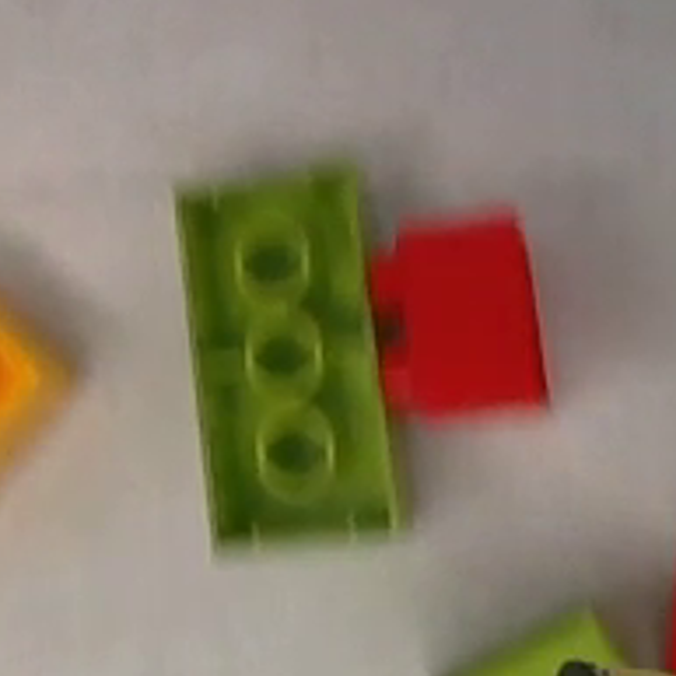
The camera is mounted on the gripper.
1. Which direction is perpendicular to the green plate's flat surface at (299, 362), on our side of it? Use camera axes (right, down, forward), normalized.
x=-0.24, y=-0.06, z=-0.97
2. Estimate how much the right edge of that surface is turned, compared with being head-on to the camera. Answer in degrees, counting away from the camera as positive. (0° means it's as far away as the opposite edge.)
-15
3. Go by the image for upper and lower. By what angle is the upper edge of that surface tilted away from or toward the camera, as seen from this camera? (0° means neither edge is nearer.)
away from the camera by 3°
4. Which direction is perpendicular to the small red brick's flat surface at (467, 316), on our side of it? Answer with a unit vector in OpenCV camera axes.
x=-0.28, y=-0.07, z=-0.96
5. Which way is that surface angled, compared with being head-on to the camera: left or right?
left
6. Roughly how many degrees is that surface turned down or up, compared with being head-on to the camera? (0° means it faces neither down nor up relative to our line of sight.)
up by 5°
